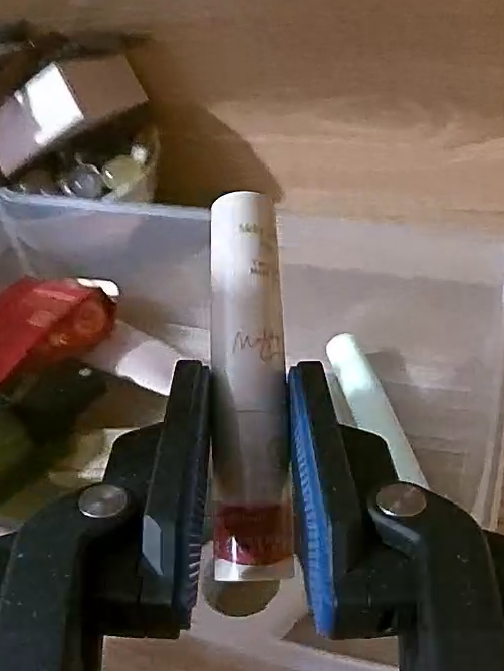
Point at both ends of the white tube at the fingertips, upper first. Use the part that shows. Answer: <246, 191> and <249, 580>
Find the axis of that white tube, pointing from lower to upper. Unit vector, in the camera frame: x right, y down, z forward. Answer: x=-0.01, y=-0.95, z=0.30
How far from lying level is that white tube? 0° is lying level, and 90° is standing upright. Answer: 26°.
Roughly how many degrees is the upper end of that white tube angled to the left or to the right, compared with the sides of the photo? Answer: 1° to the left.
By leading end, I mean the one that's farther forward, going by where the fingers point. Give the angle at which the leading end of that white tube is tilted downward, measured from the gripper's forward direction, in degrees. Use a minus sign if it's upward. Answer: -48
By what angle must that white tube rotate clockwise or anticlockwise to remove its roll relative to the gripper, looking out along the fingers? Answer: Turn it 1° clockwise.
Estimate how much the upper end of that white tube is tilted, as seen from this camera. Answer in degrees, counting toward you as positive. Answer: -14
